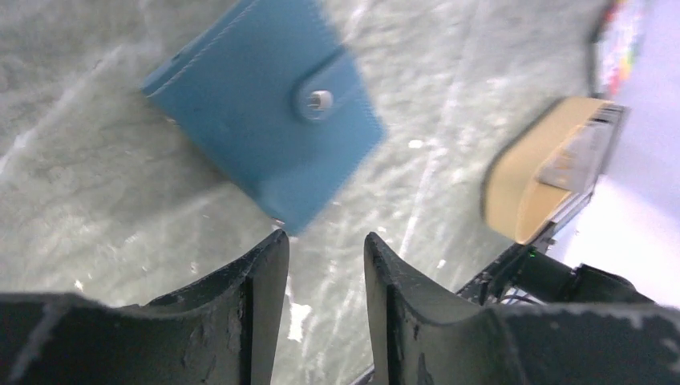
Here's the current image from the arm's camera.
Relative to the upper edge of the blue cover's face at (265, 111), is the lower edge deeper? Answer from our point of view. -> Yes
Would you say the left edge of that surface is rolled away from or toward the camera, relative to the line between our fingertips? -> Toward
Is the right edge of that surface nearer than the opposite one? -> No
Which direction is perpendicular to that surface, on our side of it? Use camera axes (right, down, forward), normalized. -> (0.61, 0.37, -0.70)
